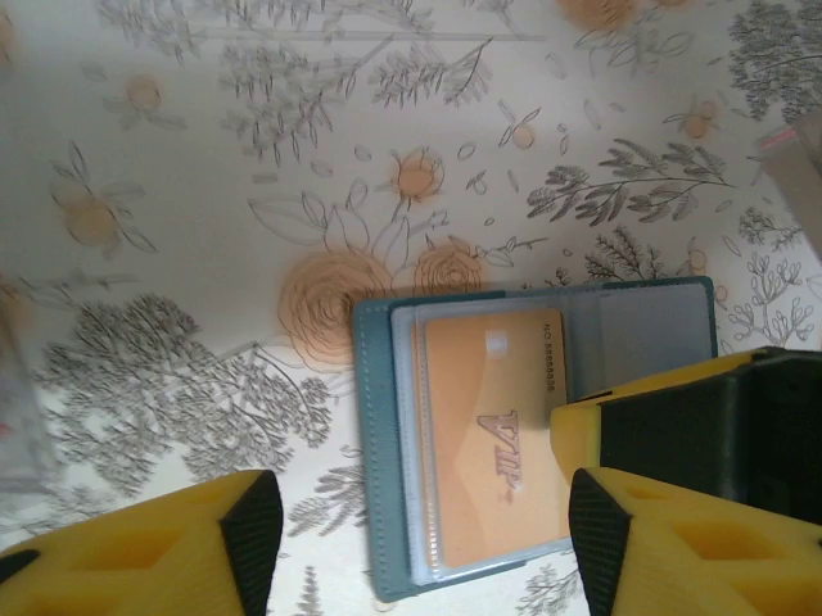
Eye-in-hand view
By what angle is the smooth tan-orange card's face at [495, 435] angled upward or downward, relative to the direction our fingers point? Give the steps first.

Normal (right, down, forward): [0.30, -0.02, -0.95]
Fingers: [0.01, -0.43, 0.90]
Result: 27° up

